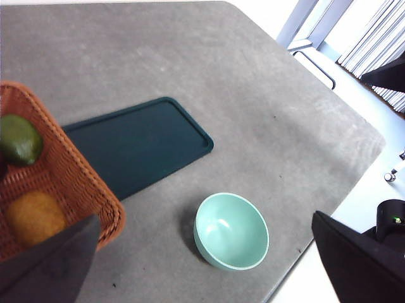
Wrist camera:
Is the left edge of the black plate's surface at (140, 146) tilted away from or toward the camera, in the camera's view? toward
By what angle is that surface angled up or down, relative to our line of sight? 39° up
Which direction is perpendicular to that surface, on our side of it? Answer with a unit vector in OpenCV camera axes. x=0.36, y=-0.60, z=-0.71
